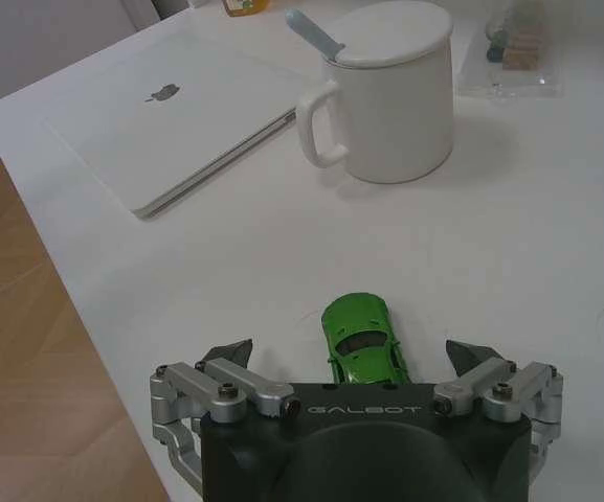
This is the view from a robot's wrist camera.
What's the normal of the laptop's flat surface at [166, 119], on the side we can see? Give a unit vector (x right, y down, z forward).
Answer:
(-0.24, -0.62, -0.75)
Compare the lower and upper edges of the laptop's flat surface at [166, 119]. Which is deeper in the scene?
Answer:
upper
